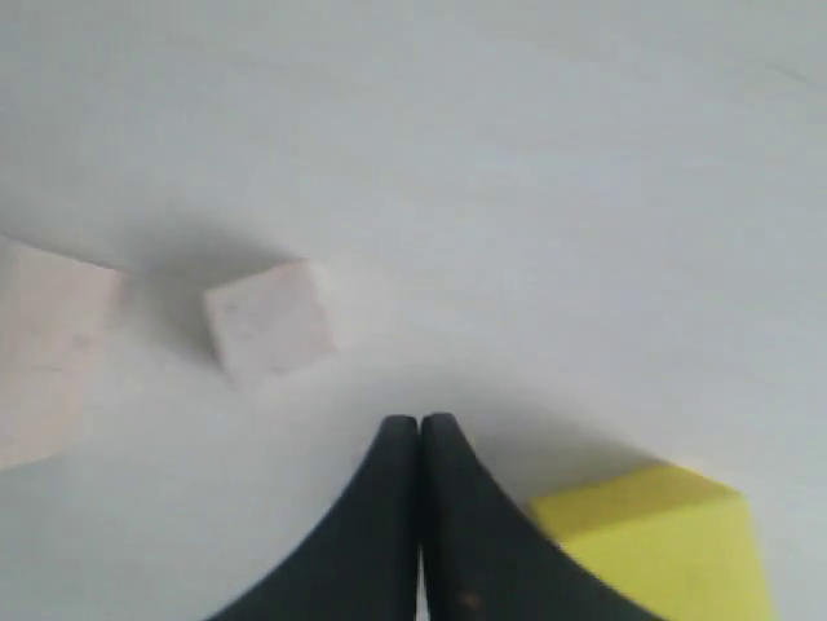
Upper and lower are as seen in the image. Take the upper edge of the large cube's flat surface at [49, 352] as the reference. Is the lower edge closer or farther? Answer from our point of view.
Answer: Farther.
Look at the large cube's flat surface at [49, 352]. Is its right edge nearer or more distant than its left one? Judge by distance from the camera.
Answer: More distant.
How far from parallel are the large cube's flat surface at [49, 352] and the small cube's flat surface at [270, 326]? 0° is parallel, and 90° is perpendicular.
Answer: 89 degrees.
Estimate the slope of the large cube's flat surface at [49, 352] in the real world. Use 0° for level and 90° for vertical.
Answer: 89 degrees.
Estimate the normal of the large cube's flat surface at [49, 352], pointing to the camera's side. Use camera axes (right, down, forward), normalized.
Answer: (0.95, 0.32, -0.01)
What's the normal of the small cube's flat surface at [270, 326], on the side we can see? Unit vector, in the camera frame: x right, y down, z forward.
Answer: (-0.02, -0.07, -1.00)
